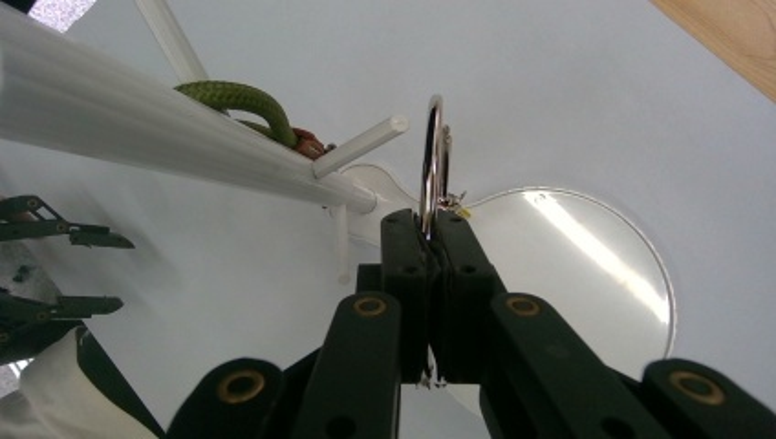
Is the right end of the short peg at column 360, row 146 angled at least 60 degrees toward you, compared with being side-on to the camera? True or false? False.
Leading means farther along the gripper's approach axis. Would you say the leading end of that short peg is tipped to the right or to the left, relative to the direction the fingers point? Left.
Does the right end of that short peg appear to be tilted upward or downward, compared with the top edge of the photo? Up.
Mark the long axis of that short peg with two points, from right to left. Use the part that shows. column 407, row 119 and column 313, row 172
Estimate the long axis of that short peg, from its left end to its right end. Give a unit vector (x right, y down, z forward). x=0.70, y=-0.24, z=-0.67
